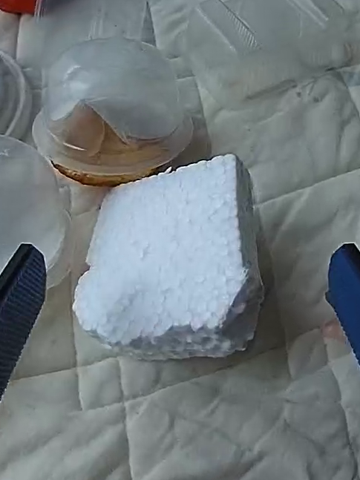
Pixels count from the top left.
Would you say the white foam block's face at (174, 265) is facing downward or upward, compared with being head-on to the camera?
Up.
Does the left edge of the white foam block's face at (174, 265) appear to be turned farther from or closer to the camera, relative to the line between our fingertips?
Farther.
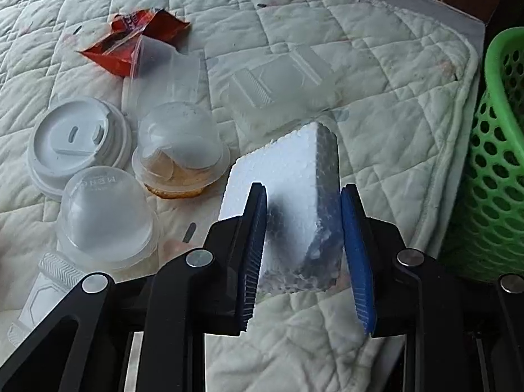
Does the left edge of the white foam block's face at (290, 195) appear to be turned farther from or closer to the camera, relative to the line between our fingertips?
Farther.
